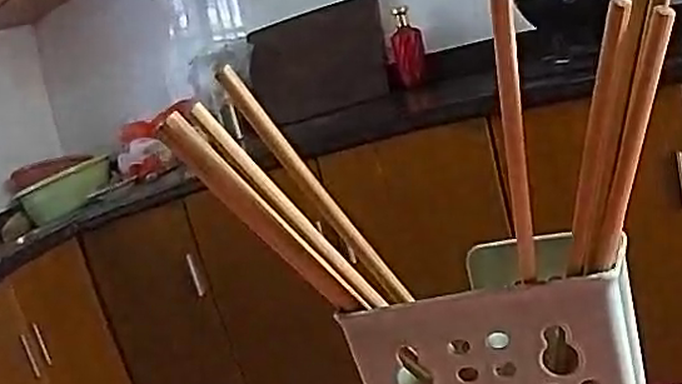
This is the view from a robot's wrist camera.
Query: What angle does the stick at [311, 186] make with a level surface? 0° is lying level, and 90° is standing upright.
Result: 63°.
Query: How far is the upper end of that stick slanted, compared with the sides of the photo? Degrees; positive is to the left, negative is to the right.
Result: 39
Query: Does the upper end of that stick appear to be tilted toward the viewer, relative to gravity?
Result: Yes.
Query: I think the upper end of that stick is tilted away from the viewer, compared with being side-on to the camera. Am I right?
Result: No.
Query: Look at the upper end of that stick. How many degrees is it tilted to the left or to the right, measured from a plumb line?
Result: 22° left.
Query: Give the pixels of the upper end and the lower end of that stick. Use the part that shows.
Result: [219, 67] and [408, 304]
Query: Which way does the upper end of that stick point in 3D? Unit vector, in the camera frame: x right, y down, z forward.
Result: [-0.57, -0.70, -0.43]
